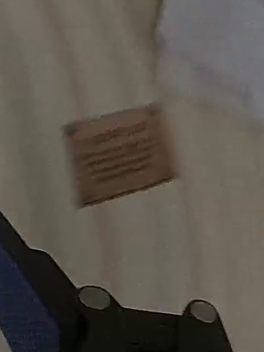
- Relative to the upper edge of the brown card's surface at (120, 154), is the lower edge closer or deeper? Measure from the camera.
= closer
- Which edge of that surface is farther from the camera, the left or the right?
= right
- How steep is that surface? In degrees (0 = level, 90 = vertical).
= 0 deg
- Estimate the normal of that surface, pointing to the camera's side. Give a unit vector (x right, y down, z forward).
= [0.48, -0.17, -0.86]
